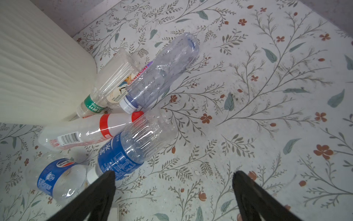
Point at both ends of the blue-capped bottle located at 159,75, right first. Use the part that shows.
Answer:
197,39 and 123,109
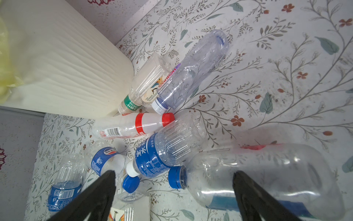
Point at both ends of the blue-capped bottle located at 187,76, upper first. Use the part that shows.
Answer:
227,36 and 154,110
